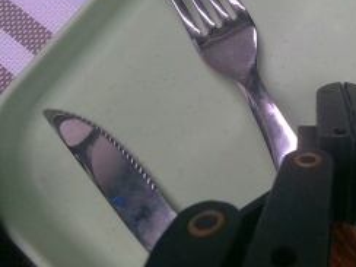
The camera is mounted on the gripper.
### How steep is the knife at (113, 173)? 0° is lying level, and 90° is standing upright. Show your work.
Ends: upper (55, 105); lower (166, 236)
Axis, lower to upper (right, down, forward): [-0.61, -0.69, 0.40]
Up: [-0.42, -0.11, -0.90]
Result: 1°

